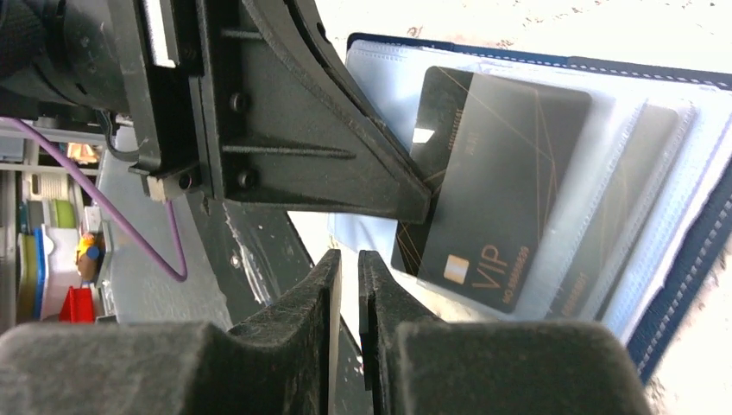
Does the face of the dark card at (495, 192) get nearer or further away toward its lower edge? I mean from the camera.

Further away

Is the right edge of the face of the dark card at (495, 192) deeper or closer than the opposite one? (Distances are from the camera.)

Closer

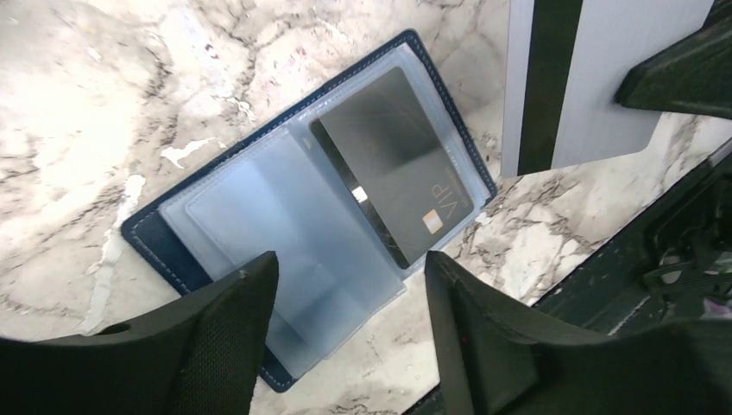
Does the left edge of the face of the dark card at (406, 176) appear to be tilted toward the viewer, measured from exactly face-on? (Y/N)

Y

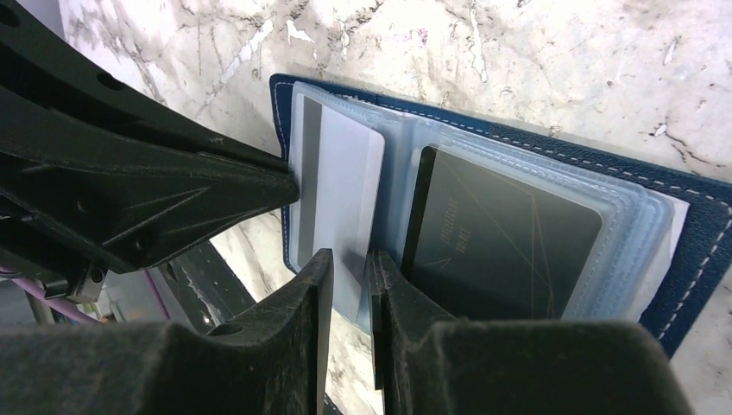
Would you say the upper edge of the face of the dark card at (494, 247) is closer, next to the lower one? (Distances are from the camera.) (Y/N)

Y

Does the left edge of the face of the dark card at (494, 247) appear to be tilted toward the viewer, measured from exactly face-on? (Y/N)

N

